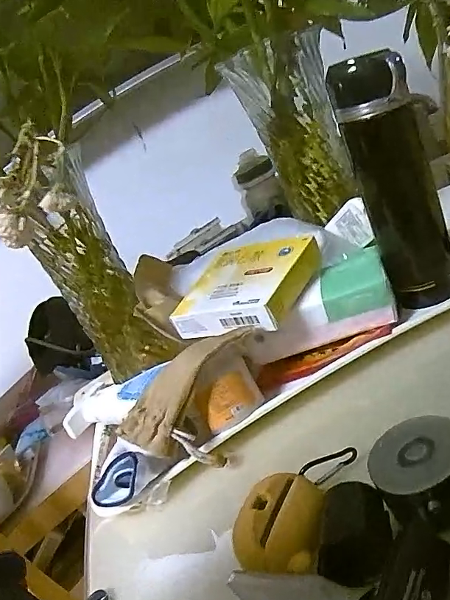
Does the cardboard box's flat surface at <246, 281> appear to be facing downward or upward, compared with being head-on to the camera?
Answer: Upward.
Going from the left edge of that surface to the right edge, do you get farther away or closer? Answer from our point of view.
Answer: Closer.
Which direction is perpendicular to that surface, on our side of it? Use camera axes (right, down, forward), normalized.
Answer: (-0.45, -0.76, -0.47)
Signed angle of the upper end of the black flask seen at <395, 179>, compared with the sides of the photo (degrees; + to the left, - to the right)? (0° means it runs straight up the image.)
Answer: 14
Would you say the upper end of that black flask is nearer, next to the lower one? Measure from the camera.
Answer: Yes.
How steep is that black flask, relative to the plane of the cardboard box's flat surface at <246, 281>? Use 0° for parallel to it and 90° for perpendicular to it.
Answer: 80 degrees.
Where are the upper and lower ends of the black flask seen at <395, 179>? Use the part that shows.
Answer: <365, 54> and <426, 306>
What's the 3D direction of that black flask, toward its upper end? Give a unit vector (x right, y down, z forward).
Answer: (-0.42, -0.85, -0.32)
